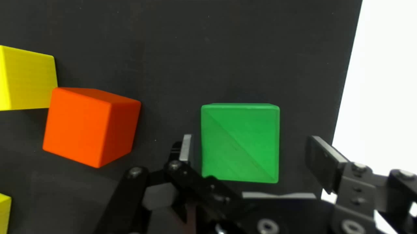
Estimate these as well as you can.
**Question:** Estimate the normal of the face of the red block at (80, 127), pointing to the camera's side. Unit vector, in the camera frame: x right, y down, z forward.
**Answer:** (-0.13, 0.09, -0.99)

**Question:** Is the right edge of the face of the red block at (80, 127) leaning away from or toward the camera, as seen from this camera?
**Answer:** Toward the camera.

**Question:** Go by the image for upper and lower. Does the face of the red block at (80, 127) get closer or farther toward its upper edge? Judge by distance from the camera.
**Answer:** Closer.

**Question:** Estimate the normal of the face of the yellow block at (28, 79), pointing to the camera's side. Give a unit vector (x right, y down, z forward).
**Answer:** (0.99, -0.04, -0.15)

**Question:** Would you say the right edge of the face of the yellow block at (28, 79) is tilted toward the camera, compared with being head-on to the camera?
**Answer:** No.

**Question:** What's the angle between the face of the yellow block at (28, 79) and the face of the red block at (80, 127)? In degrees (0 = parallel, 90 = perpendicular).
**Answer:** 90°.

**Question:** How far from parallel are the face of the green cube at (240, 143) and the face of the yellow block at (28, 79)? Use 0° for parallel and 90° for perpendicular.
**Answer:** 86°.

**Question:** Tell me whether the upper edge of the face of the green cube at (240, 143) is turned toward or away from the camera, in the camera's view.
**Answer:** Toward the camera.

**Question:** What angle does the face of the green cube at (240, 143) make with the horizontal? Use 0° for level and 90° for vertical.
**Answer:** 3°.

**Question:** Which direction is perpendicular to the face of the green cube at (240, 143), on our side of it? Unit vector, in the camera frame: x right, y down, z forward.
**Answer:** (-0.21, 0.10, -0.97)

